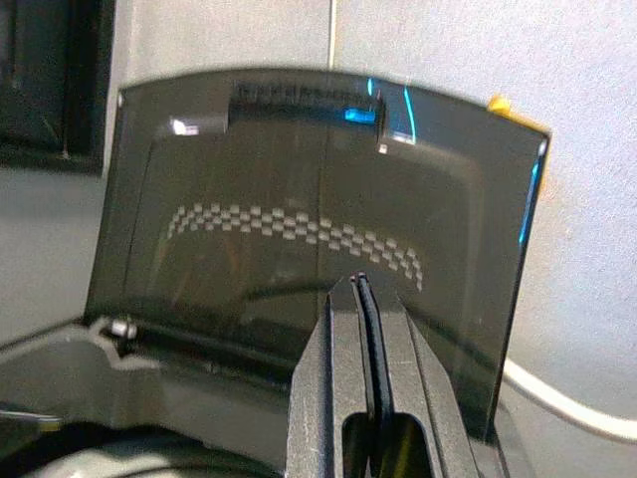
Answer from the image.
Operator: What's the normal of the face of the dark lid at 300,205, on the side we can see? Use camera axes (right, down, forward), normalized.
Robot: x=-0.27, y=0.08, z=-0.96
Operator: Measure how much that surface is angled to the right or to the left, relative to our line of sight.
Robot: To the left by 18 degrees
